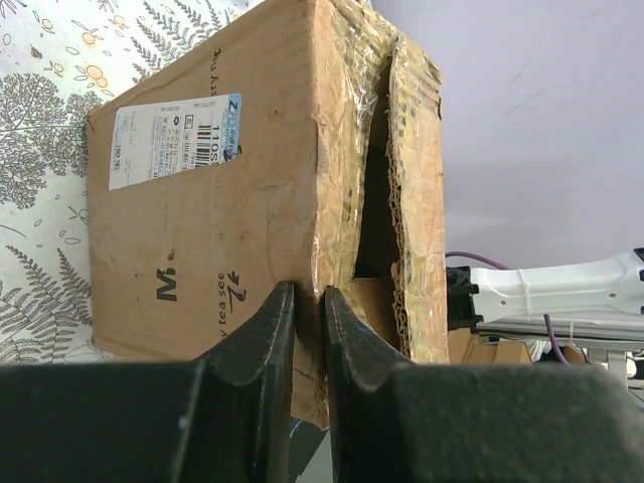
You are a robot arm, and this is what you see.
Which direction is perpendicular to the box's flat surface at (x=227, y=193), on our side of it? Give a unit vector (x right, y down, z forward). (-0.64, 0.03, -0.77)
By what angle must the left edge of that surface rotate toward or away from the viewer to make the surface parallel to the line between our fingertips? turn it 41° toward the viewer
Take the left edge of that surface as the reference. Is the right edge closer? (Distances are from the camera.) yes
